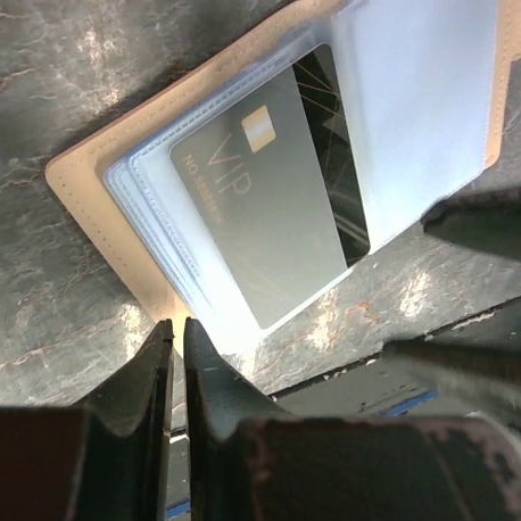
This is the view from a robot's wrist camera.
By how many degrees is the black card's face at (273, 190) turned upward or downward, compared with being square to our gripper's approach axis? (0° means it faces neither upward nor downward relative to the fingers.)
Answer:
16 deg upward
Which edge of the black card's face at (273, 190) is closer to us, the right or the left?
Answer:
the left edge
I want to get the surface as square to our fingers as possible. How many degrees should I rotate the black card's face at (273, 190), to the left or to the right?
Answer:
turn it 25 deg to the left
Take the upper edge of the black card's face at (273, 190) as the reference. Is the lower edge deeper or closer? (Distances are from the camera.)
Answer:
deeper
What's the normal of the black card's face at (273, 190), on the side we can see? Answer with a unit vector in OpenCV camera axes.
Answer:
(0.54, 0.48, -0.69)
